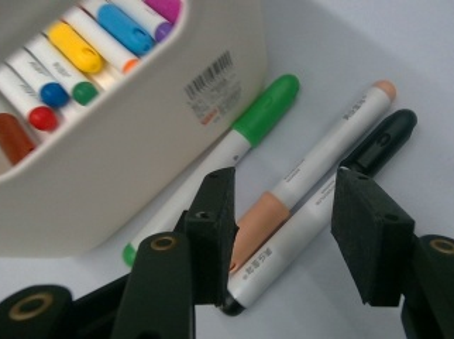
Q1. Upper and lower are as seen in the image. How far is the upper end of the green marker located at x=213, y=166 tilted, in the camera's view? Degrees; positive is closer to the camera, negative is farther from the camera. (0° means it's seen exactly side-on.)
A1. -4

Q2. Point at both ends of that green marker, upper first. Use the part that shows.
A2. x=297, y=79 and x=123, y=259

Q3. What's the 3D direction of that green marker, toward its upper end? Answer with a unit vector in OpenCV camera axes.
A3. [0.69, -0.72, 0.09]

